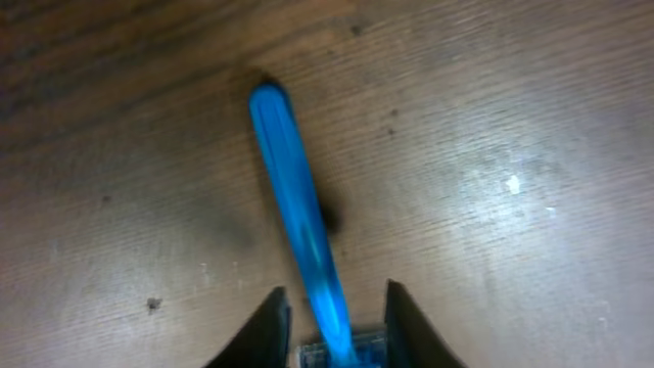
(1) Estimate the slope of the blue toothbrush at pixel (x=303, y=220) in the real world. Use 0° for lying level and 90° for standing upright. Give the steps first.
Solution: Ends: lower (x=346, y=367); upper (x=263, y=84)
Axis, upper to lower (right, down, forward): [0.24, 0.92, 0.32]
Up: [0.04, 0.44, -0.89]
Result: 8°
